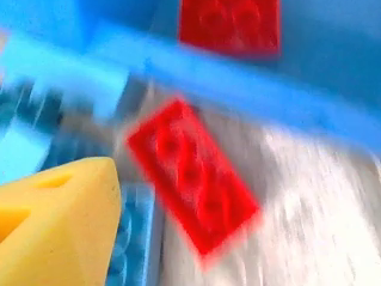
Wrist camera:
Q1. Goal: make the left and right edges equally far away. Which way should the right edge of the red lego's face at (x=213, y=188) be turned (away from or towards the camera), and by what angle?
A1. turn it away from the camera by 12 degrees

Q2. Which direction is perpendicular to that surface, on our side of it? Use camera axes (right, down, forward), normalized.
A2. (-0.26, -0.02, -0.97)

